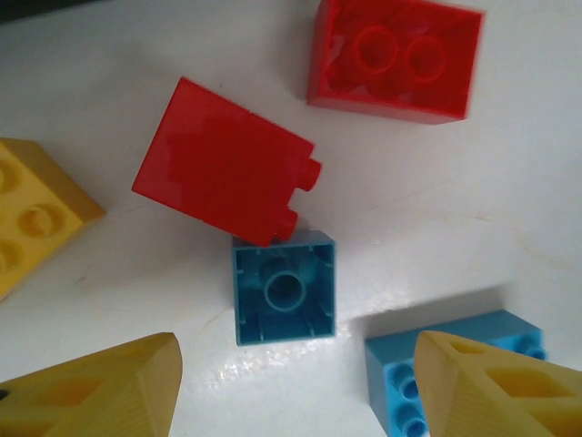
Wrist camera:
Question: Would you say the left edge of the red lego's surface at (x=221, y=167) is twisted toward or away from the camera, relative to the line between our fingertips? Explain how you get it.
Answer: Normal (right, down, forward): (0.17, 0.15, -0.97)
Line between the fingertips: (1.00, -0.02, -0.02)
Result: toward the camera

